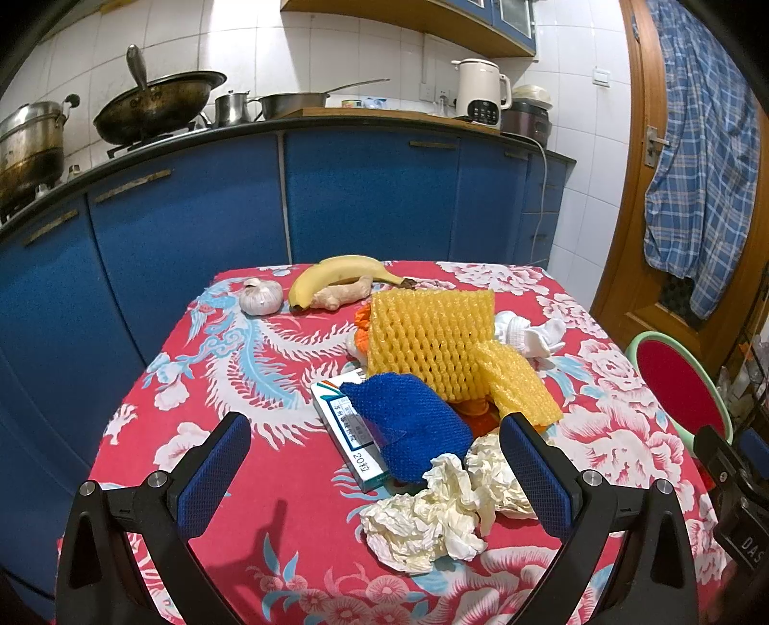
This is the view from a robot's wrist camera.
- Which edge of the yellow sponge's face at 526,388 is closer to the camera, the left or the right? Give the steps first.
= Normal (right, down, forward): [0.61, -0.57, -0.55]
Result: The left edge
